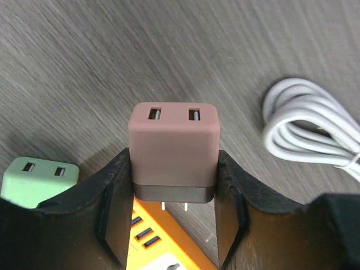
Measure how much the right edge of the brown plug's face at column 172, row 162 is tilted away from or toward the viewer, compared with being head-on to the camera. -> 4 deg toward the viewer
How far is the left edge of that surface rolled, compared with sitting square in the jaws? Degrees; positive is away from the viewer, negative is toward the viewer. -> 3
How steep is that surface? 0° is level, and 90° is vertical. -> 14 deg
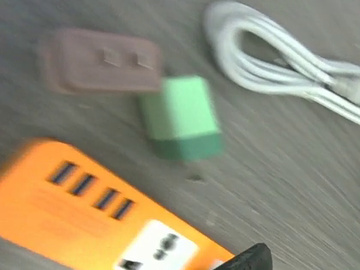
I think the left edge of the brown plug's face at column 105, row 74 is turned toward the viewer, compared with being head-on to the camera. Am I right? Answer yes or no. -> yes
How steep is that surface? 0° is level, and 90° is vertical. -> 3 deg
